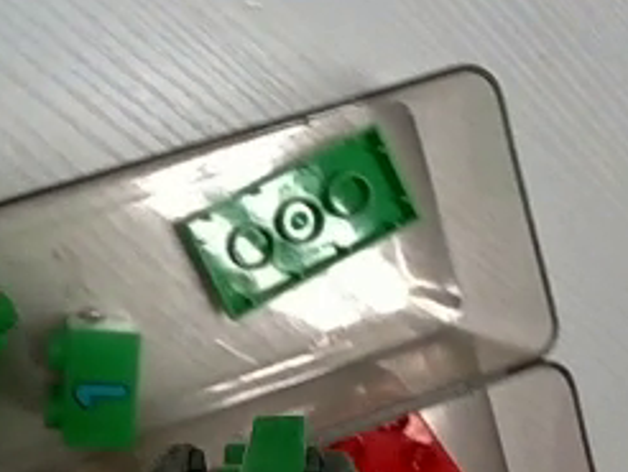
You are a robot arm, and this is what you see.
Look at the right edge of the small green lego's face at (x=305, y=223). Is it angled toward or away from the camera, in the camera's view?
away

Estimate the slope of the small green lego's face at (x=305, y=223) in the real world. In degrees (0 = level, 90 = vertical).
3 deg

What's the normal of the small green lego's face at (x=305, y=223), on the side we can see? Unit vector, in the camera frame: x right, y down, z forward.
[0.21, 0.01, -0.98]

